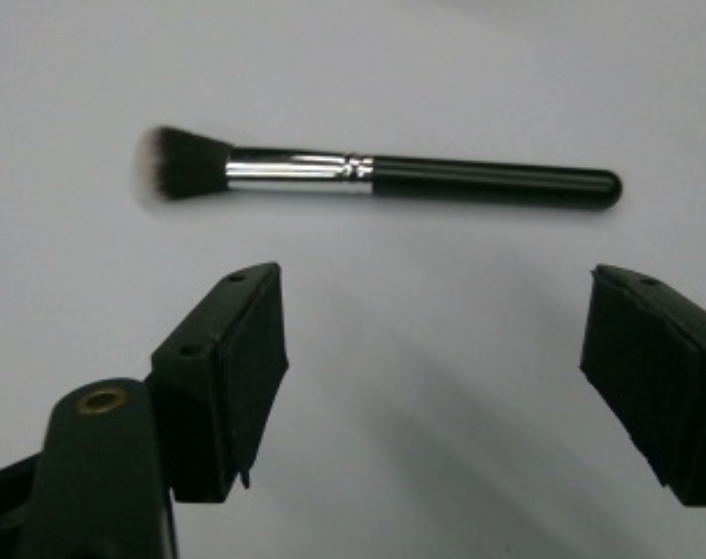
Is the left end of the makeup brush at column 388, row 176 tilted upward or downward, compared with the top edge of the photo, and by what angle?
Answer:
up by 3 degrees
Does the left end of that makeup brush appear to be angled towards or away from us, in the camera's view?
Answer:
away
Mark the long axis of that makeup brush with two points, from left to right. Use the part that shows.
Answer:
column 151, row 163 and column 621, row 191
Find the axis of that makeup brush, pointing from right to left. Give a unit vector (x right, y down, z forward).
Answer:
[-0.98, -0.08, 0.18]
